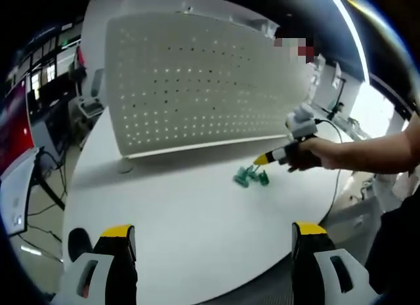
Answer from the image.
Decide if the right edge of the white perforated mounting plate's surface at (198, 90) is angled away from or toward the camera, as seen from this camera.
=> Away from the camera.
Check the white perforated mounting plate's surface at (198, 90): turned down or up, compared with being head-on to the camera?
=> Down.
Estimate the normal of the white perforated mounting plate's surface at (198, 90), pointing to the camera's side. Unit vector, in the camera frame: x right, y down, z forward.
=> x=0.39, y=0.62, z=-0.68
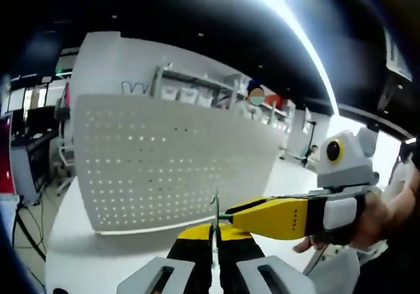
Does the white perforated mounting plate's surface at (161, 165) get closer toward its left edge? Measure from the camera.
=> Yes.
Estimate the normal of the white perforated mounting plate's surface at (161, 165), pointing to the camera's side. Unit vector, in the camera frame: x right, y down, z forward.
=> x=0.53, y=0.27, z=-0.81
